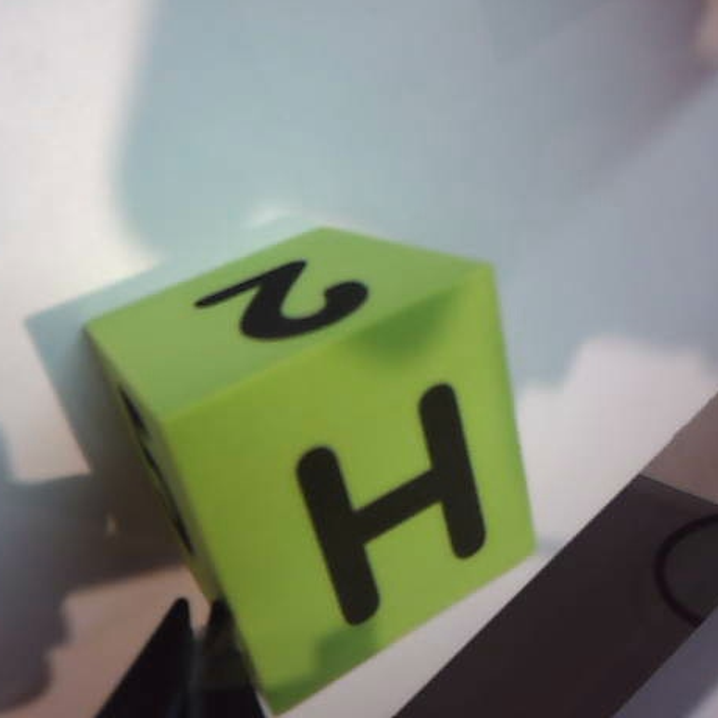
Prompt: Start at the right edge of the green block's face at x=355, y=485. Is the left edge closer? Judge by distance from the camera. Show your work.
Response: Normal (right, down, forward): x=0.50, y=0.26, z=-0.82
Result: yes

